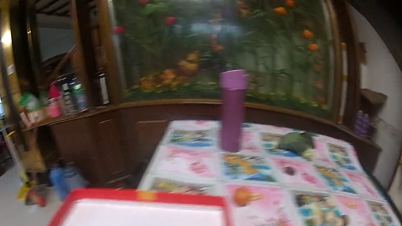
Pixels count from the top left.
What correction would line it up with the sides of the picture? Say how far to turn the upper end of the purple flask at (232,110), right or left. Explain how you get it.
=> Ends: upper (232,68); lower (230,152)
Result: Turn it 2° left.
